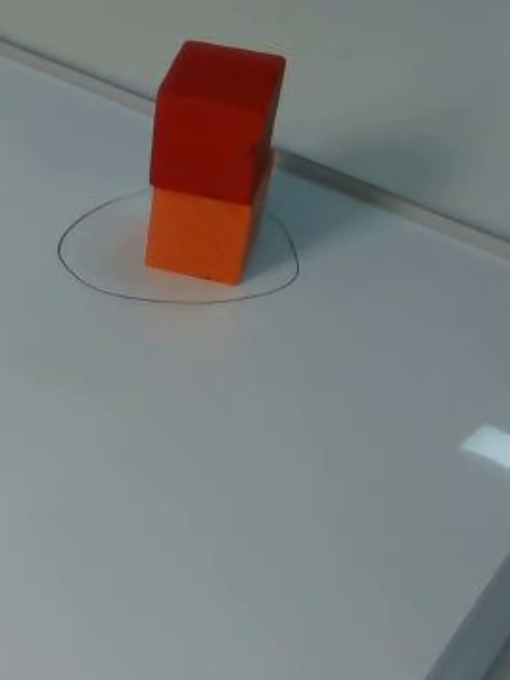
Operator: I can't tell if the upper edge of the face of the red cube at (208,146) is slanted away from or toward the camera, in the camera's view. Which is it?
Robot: toward the camera
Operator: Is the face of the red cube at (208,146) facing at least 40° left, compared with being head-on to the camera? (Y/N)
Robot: N
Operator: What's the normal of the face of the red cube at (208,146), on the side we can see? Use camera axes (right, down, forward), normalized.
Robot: [-0.21, 0.61, -0.76]
